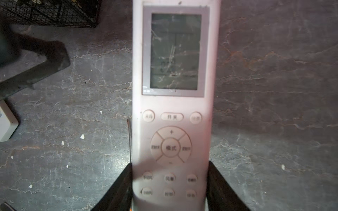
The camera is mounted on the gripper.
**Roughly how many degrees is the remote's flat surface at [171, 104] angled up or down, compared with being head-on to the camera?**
down by 7 degrees

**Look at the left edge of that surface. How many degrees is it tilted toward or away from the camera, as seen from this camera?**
toward the camera by 1 degree

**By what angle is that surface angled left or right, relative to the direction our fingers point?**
left by 2 degrees

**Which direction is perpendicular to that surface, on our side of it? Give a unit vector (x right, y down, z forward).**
[-0.01, 0.12, -0.99]

